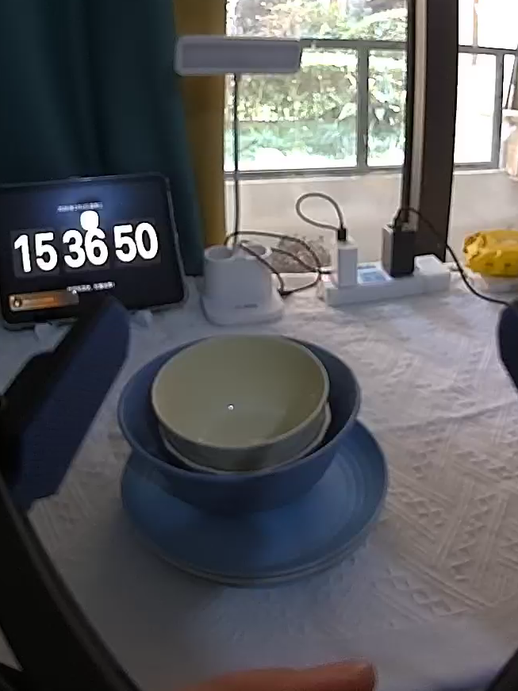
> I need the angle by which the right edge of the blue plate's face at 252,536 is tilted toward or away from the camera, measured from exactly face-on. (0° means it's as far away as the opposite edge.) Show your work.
Normal (right, down, forward): x=0.09, y=-0.84, z=-0.54
Result: Away by 4 degrees
